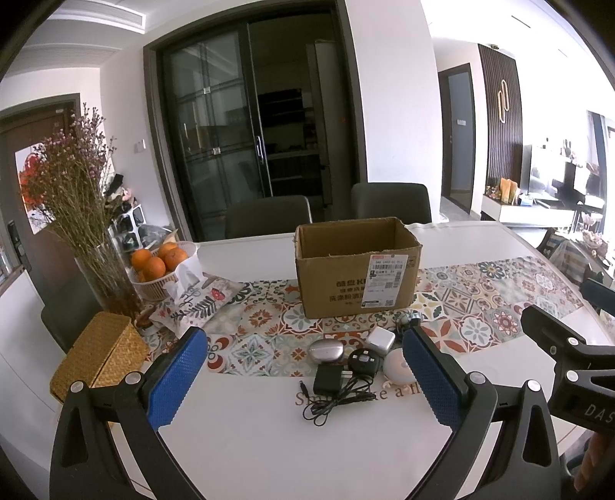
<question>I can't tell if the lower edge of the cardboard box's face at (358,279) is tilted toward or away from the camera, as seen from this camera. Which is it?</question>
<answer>Away from the camera</answer>
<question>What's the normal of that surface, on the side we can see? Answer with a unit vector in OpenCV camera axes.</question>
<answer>x=0.03, y=0.50, z=-0.87</answer>
